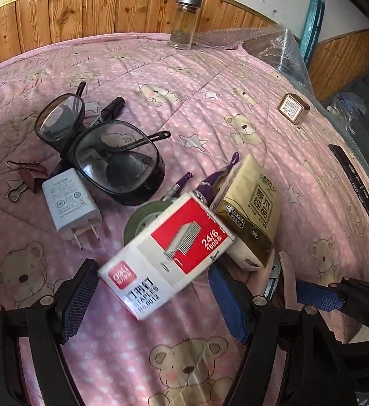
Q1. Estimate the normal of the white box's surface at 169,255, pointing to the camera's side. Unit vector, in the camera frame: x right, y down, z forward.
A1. [0.03, -0.19, -0.98]

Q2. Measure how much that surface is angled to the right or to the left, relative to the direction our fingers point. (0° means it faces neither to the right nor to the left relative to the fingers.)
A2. 9° left

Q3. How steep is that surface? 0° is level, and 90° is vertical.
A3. 23°

